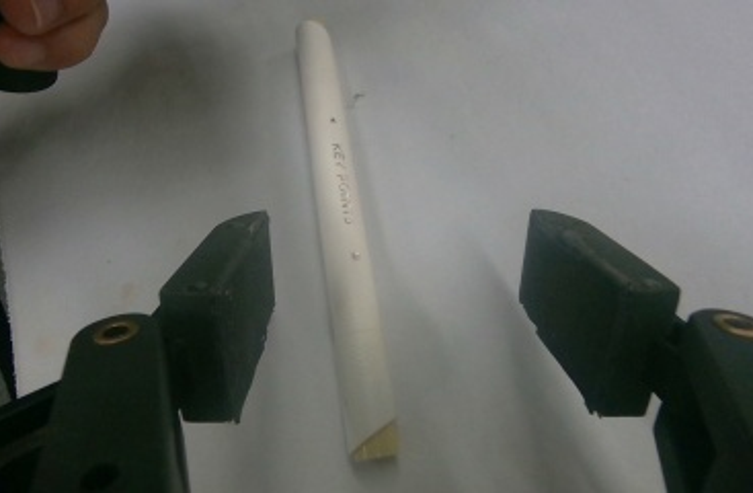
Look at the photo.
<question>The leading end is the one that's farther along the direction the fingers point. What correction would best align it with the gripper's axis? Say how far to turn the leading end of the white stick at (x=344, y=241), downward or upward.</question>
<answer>turn it 46 degrees down</answer>
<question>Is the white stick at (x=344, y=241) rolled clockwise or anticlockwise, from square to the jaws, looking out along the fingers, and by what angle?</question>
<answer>11 degrees anticlockwise</answer>
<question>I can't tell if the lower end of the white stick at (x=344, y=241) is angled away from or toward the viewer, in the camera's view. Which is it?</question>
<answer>toward</answer>
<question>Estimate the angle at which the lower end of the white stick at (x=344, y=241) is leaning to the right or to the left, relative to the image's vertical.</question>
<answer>8 degrees right</answer>
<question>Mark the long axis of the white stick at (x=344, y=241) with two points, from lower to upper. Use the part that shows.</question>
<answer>(x=374, y=458) and (x=315, y=20)</answer>
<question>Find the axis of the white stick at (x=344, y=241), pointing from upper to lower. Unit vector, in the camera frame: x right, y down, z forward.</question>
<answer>[0.15, 0.88, -0.45]</answer>
